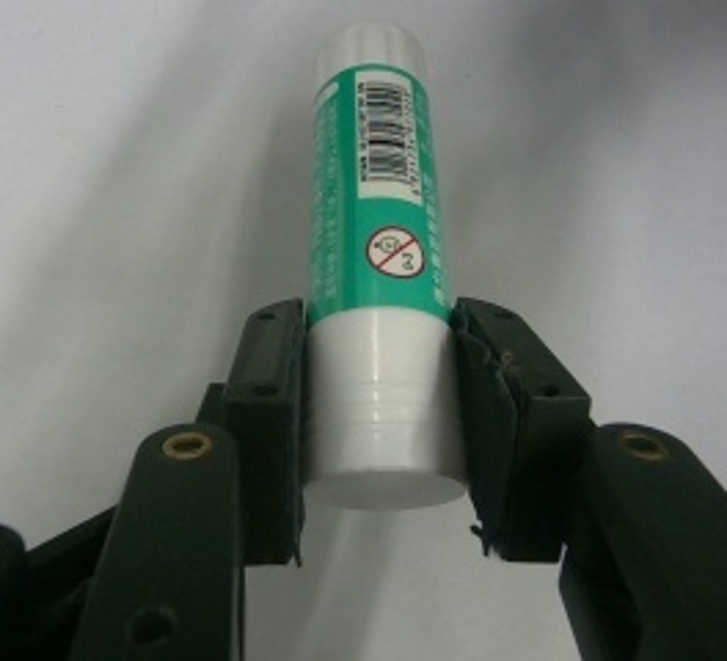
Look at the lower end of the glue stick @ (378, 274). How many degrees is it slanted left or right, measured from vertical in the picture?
Right by 3 degrees.
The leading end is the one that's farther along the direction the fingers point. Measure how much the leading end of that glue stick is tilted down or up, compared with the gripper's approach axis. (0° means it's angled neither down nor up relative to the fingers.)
Up by 45 degrees.
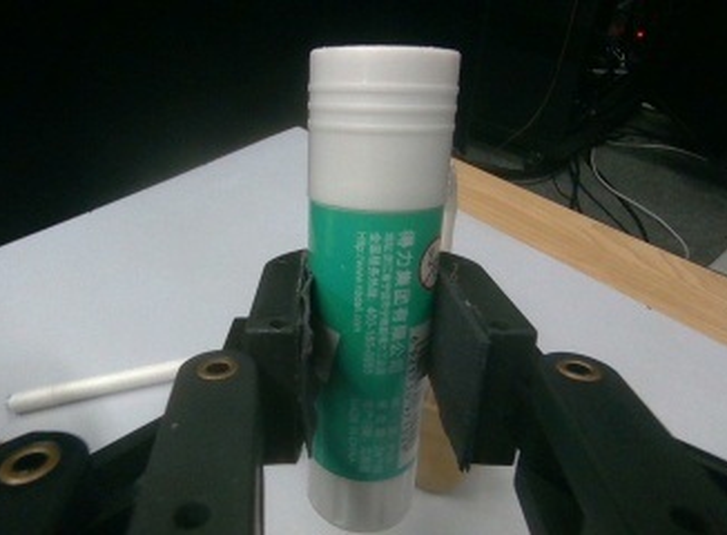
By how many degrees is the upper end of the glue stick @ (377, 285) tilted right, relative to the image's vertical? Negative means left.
2
